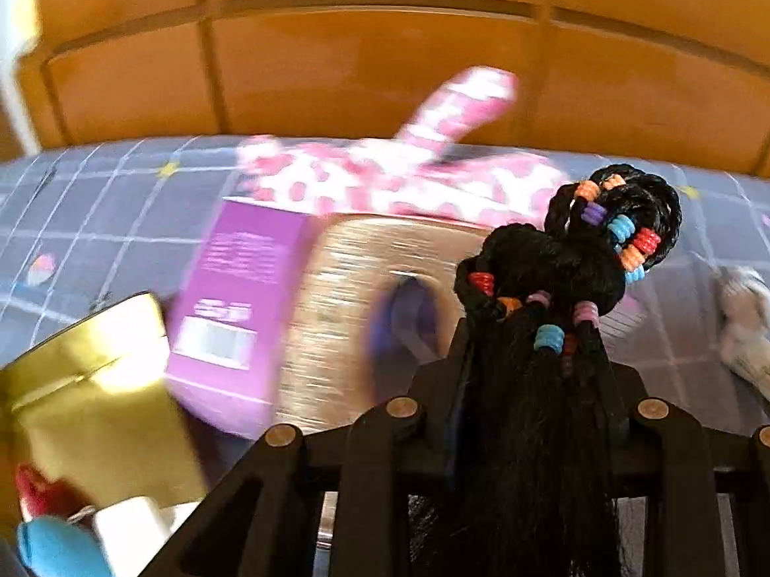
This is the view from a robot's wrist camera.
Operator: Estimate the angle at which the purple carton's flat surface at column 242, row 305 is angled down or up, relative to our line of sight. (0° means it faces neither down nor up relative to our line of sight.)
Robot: up by 30 deg
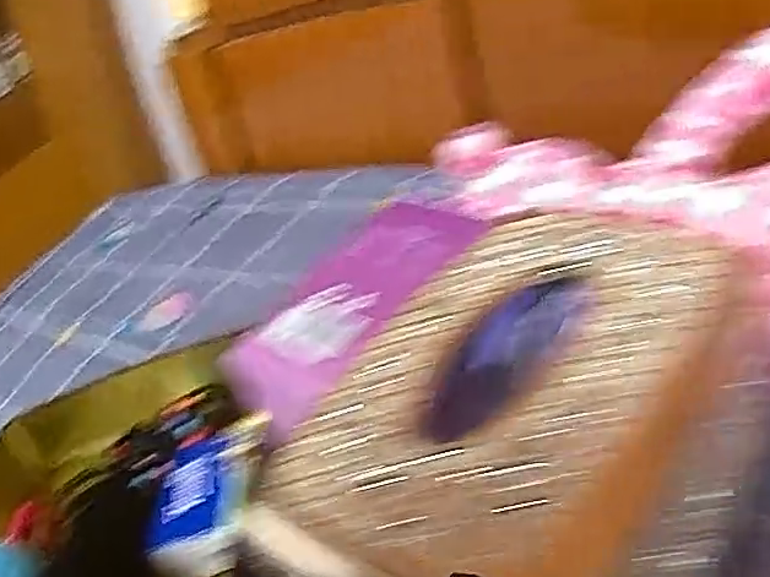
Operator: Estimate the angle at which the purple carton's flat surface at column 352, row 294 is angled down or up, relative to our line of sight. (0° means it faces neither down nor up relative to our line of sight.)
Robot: up by 52 deg
